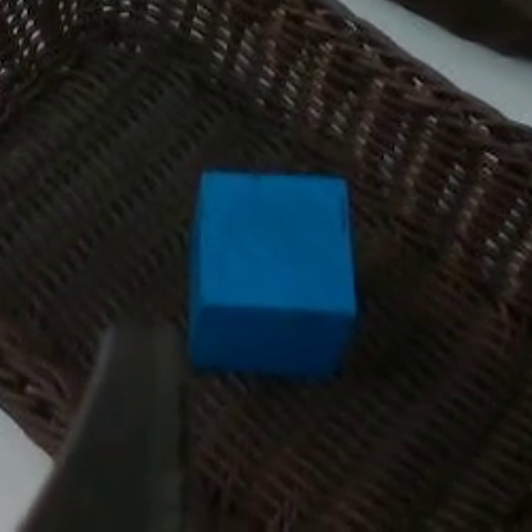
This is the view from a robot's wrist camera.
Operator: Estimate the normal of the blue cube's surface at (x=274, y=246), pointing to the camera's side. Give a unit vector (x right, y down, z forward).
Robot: (0.13, -0.45, -0.88)
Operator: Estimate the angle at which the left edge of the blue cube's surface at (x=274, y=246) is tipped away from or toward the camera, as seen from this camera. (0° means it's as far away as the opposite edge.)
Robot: 9 degrees toward
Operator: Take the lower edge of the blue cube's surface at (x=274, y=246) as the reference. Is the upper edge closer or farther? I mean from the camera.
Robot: farther
